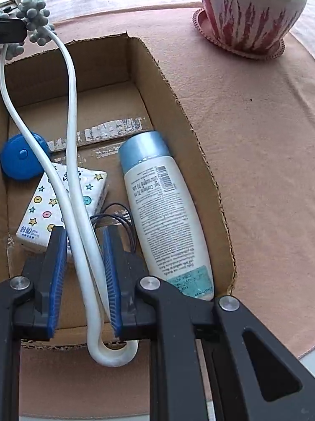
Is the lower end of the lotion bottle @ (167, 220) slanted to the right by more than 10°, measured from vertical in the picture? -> Yes.
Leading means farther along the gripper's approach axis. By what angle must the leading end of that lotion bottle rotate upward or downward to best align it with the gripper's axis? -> Turn it down by 42°.
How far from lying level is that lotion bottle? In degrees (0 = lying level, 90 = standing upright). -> 2°.
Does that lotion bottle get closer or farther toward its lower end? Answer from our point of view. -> Closer.
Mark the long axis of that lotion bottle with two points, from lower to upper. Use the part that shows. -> (193, 305) and (135, 135)
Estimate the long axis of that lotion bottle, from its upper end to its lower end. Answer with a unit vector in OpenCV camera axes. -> (0.32, 0.89, -0.32)
